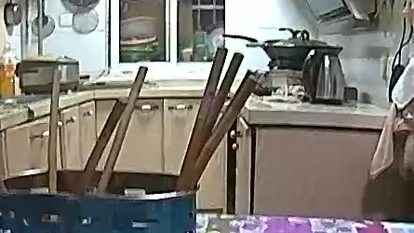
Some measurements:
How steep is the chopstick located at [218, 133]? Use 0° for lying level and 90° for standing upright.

59°.

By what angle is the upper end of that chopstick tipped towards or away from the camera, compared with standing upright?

8° towards.

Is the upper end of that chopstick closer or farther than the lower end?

Closer.

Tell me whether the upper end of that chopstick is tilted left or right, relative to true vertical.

Right.

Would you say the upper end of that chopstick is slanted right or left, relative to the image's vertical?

Right.

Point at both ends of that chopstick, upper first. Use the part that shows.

[256, 73] and [181, 193]

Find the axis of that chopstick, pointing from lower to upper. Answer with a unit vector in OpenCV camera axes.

(0.51, -0.83, -0.22)

